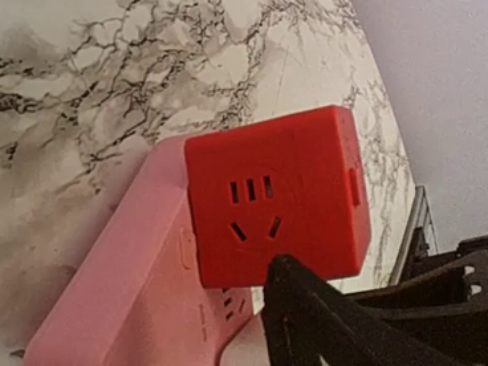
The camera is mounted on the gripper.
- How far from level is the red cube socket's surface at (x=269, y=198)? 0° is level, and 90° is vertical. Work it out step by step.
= Normal (right, down, forward): [-0.27, 0.14, -0.95]
Up: [0.83, -0.18, -0.53]
Result: 75 deg
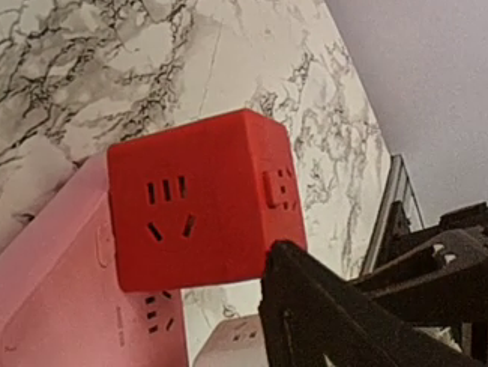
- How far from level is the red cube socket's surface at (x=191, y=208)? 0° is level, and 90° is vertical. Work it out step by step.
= Normal (right, down, forward): [-0.30, -0.03, -0.95]
Up: [0.84, -0.22, -0.49]
Result: 77 deg
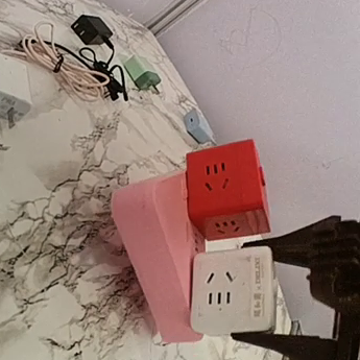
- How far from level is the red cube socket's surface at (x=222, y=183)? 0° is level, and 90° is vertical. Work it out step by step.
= Normal (right, down, forward): [-0.32, -0.49, -0.81]
Up: [0.82, -0.45, -0.36]
Result: 75 deg
